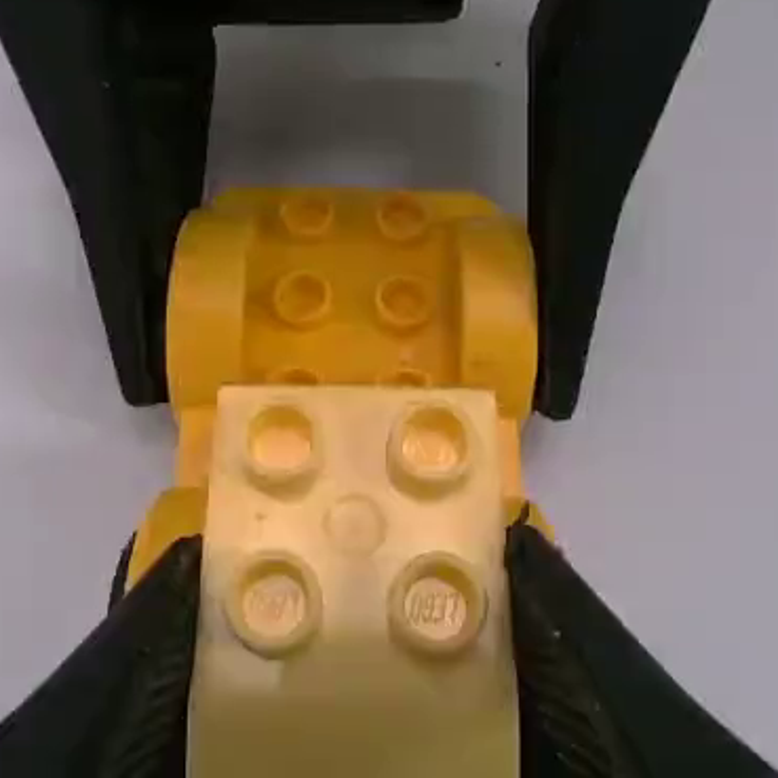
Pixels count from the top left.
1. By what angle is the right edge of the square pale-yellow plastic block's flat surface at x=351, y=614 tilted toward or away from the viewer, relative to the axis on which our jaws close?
1° toward
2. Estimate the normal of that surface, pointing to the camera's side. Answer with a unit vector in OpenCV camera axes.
(0.02, -0.37, -0.93)
